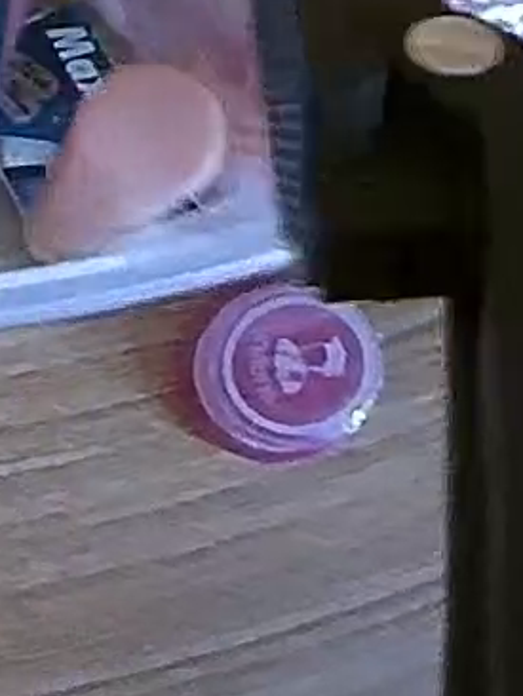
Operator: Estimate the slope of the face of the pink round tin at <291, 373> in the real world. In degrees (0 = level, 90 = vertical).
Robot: 2°
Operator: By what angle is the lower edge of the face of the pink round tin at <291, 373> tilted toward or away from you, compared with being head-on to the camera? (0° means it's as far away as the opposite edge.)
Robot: Toward by 2°
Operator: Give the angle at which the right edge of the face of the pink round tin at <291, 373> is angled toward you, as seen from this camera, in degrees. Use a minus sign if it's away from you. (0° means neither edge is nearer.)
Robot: -15
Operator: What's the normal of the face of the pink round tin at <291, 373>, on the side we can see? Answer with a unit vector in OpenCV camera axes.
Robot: x=0.24, y=-0.06, z=-0.97
